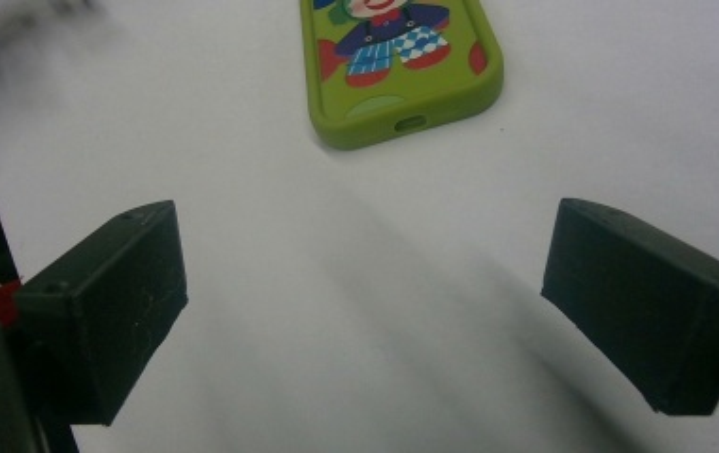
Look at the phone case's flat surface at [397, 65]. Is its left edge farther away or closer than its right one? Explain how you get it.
Normal (right, down, forward): [-0.27, -0.44, -0.86]
Result: farther away

